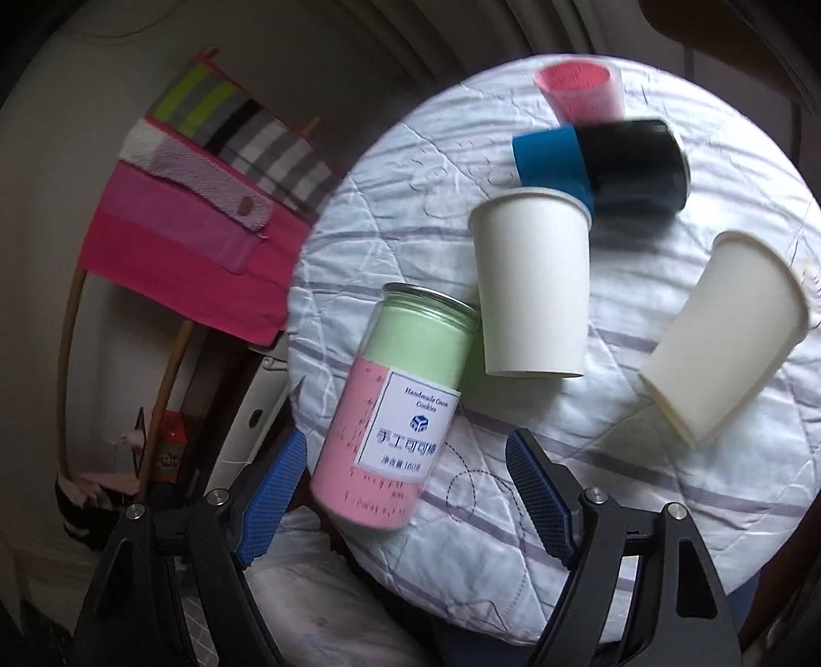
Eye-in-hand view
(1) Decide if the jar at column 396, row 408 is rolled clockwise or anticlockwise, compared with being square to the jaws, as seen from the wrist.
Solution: Clockwise
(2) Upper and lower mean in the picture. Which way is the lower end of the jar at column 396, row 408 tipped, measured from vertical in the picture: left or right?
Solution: Left
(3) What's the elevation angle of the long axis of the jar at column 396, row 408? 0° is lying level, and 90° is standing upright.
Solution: 1 deg
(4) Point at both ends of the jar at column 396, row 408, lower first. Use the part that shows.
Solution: column 359, row 525 and column 432, row 290
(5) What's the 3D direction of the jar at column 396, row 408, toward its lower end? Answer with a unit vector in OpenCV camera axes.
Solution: x=-0.29, y=0.95, z=-0.14
